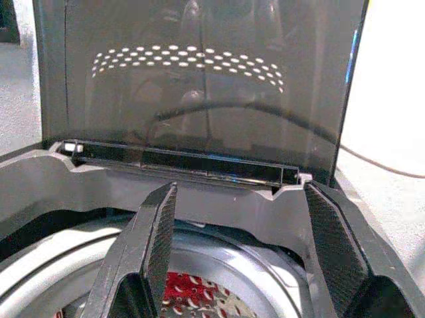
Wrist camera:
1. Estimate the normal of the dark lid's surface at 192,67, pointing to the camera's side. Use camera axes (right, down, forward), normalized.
x=-0.18, y=0.32, z=-0.93
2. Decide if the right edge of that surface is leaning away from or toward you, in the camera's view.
toward
